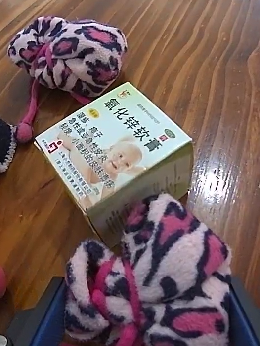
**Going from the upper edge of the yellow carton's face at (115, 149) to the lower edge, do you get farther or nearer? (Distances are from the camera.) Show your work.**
Normal (right, down, forward): [-0.12, -0.50, -0.86]
Result: Nearer.

